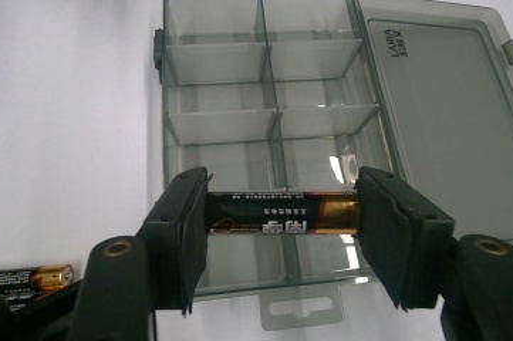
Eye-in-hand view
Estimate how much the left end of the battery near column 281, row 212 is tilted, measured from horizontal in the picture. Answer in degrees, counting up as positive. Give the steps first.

Ends: left column 205, row 211; right column 360, row 214
Result: 1

